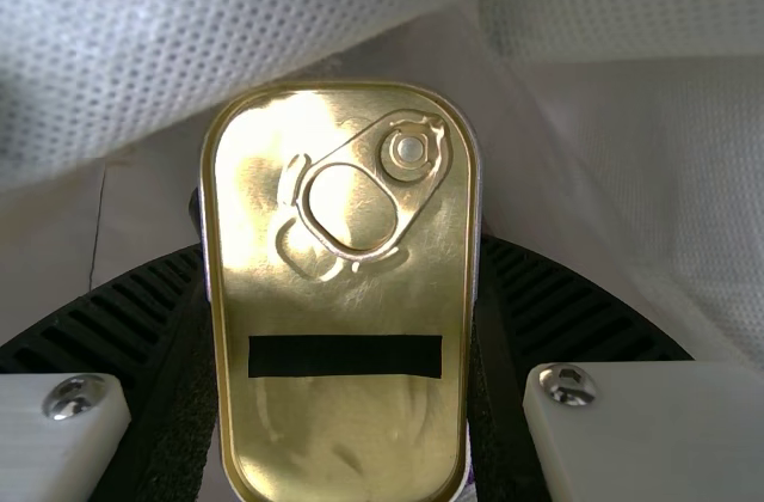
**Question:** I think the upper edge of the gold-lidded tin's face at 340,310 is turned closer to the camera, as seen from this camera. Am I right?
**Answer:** yep

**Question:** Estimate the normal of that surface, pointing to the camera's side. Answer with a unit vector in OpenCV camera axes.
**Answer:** x=0.01, y=0.20, z=-0.98

